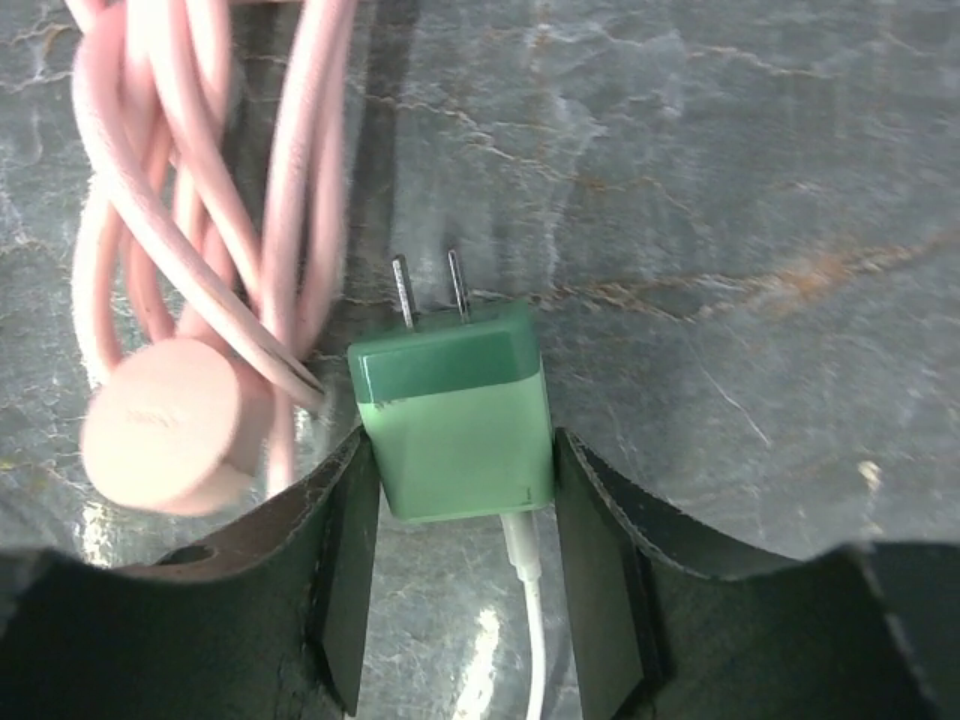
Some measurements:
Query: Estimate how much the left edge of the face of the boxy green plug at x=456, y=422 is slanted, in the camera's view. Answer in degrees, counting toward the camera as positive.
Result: -7
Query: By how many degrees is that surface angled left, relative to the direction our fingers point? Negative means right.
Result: 6
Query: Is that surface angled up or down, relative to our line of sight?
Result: down
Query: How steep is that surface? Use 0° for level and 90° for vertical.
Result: 2 degrees
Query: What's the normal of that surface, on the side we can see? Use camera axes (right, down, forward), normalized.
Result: [-0.08, 0.31, -0.95]
